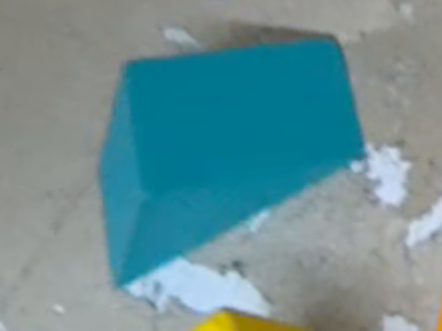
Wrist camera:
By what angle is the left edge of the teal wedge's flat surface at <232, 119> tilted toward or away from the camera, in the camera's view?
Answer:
8° toward the camera
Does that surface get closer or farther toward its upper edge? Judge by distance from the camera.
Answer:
farther
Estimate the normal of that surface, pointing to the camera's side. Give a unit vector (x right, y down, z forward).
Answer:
(0.11, -0.46, -0.88)
